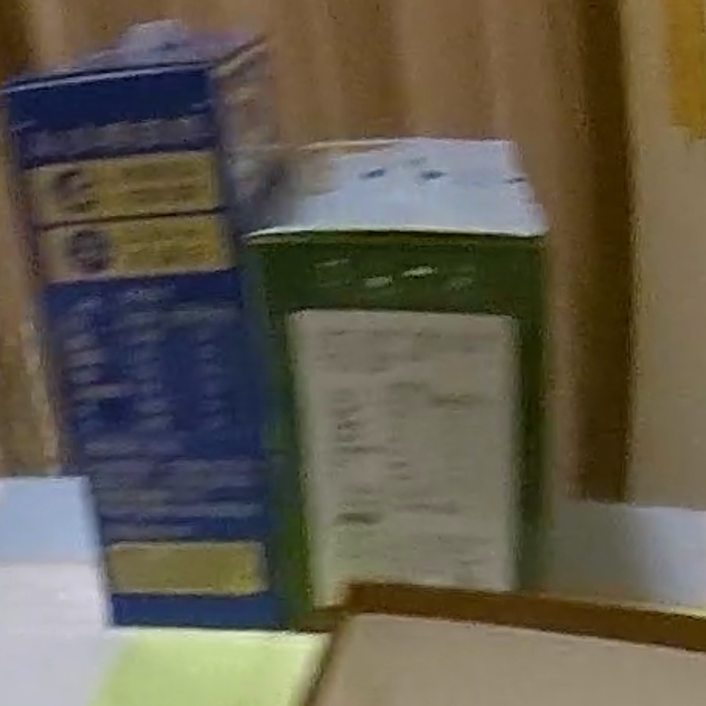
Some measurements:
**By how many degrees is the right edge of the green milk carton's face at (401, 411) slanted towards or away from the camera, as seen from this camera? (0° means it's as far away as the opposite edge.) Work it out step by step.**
Normal (right, down, forward): [-0.08, 0.32, -0.94]
Result: 3° towards.

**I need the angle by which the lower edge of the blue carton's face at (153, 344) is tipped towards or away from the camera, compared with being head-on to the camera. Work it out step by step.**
Normal (right, down, forward): [-0.05, 0.32, -0.95]
Result: 19° away.

